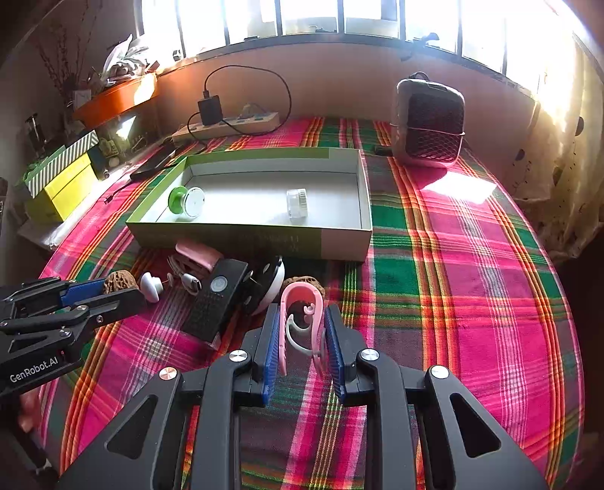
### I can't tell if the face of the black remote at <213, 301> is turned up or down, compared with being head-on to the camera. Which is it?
Up

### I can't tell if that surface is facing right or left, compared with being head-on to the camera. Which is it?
Left

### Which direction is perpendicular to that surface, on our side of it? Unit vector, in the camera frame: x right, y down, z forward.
x=-0.08, y=-0.67, z=-0.74

